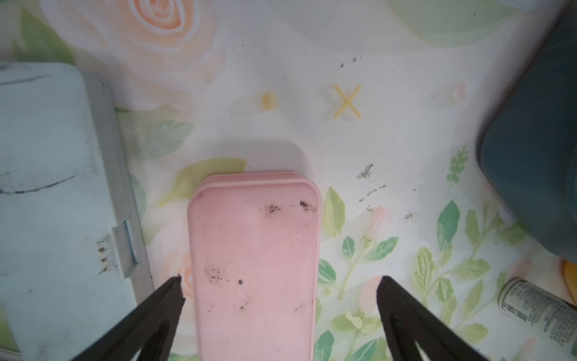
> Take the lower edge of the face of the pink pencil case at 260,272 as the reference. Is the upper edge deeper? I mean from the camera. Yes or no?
No
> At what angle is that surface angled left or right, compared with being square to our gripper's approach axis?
15° right
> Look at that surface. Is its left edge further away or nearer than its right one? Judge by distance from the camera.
Nearer
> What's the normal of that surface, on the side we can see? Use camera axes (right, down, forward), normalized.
(0.27, 0.21, -0.94)
